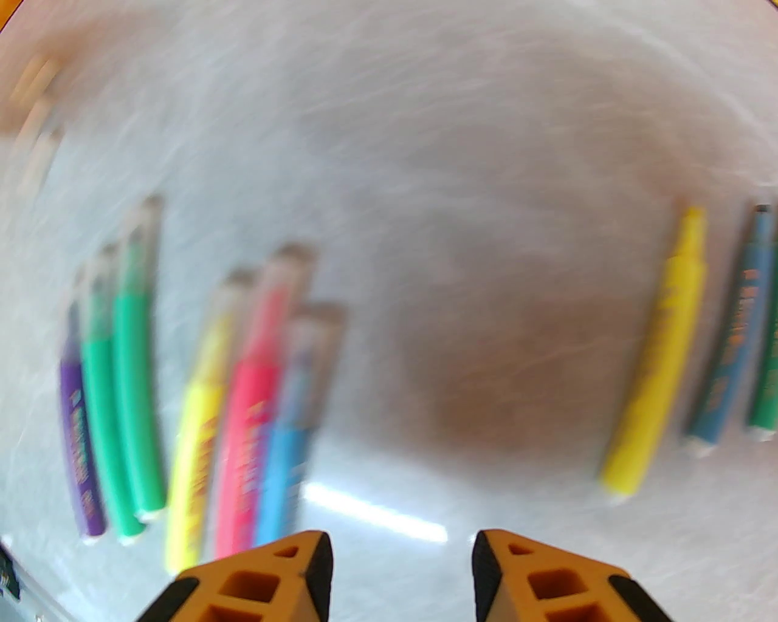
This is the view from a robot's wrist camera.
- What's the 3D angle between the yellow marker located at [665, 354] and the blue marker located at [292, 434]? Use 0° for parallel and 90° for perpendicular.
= 13°.
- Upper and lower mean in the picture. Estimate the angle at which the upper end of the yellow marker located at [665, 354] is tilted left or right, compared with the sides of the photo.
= 16° right.
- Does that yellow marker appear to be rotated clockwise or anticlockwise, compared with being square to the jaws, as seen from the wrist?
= Clockwise.
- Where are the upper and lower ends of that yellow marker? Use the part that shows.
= [694, 206] and [610, 497]
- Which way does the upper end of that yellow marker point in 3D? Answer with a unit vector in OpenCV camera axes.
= (0.35, -0.94, 0.03)
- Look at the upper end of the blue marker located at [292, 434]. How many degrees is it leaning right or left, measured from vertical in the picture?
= 11° right.
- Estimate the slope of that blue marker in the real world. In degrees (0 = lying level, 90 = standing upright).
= 11°.
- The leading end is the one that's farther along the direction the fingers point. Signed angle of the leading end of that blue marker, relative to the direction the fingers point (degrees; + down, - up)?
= -54
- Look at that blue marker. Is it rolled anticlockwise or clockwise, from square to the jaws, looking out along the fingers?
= Clockwise.
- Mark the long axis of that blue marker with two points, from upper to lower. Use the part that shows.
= [318, 318] and [271, 549]
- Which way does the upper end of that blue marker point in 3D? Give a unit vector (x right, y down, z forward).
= (0.21, -0.96, 0.20)
